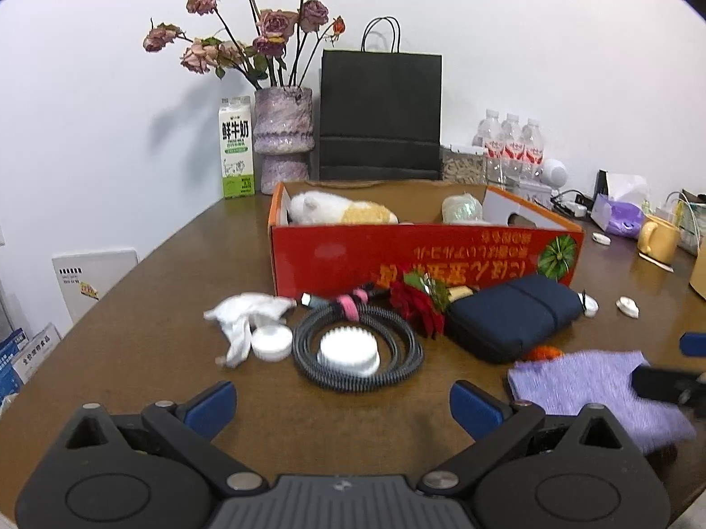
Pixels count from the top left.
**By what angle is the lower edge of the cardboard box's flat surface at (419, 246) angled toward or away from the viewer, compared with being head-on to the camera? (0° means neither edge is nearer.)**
away by 24 degrees

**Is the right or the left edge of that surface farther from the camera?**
right

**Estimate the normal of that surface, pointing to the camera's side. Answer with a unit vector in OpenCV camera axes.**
[0.17, 0.43, -0.89]

